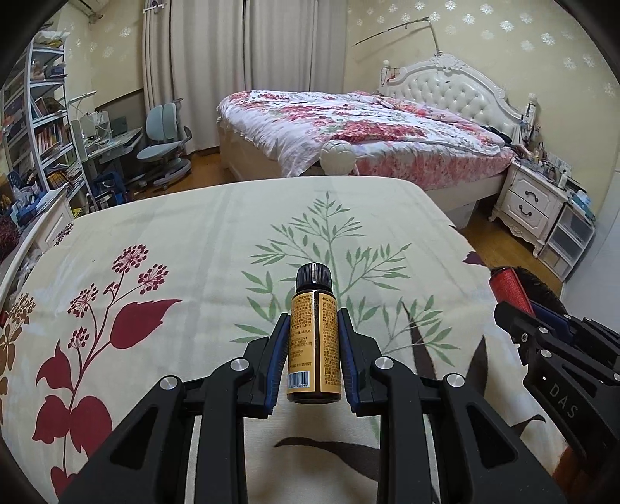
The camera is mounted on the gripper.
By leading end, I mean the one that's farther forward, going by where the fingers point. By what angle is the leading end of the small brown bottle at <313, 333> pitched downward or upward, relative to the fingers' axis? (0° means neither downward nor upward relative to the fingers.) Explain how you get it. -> Ends: upper <312, 263>; lower <314, 403>
Axis, lower to upper (right, down, forward): x=-0.01, y=-0.71, z=0.71
Fingers: x=-0.01, y=-0.23, z=0.97
Result: 32° upward.
